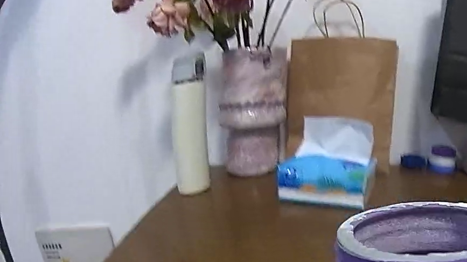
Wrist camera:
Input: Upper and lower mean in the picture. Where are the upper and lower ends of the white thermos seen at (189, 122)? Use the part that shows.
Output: (189, 49) and (196, 194)
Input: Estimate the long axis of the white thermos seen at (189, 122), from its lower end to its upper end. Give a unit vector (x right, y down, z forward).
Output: x=-0.08, y=-0.98, z=-0.18
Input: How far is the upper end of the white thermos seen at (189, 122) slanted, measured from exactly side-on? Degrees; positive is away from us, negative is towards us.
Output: -8
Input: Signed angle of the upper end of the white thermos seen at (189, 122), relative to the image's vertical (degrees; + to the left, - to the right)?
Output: 3
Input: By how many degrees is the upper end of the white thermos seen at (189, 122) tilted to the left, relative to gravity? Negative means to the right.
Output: 1
